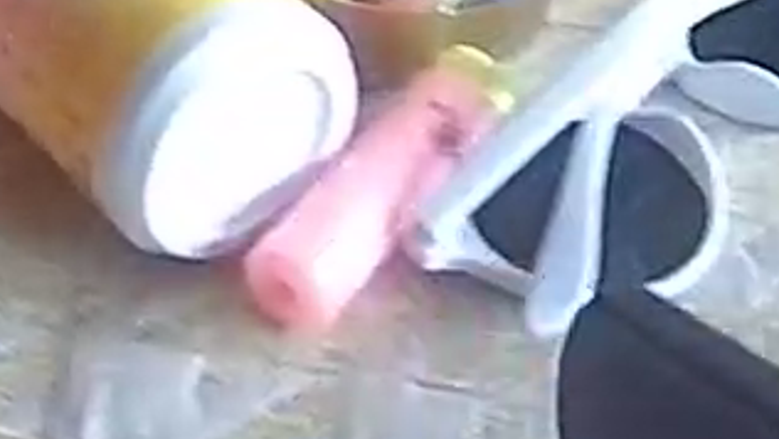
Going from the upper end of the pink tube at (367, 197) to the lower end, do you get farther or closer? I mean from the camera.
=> closer
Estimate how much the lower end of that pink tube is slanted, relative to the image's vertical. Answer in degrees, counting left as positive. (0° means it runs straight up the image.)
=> 38
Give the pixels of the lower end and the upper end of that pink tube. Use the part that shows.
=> (267, 322) and (464, 71)
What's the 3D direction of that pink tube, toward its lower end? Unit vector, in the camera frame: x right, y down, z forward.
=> (-0.51, 0.67, -0.54)
